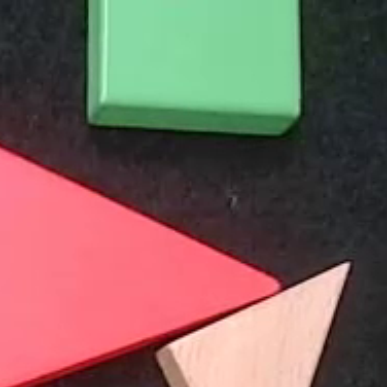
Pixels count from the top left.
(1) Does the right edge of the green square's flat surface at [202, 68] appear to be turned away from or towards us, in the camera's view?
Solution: away from us
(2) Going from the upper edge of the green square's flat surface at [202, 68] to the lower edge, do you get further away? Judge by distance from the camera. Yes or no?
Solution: no
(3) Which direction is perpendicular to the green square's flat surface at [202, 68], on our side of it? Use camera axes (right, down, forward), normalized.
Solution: x=0.34, y=-0.35, z=-0.88
